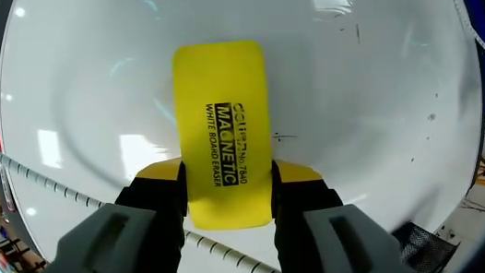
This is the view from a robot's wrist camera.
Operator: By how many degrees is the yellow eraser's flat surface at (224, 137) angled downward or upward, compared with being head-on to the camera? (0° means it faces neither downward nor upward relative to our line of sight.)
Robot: Downward by 10°.
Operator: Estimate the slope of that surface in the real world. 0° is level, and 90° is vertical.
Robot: 1°.
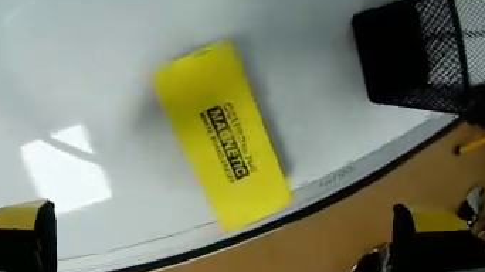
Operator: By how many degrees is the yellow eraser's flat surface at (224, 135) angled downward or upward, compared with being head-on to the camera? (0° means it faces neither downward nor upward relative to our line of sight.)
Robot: Downward by 13°.
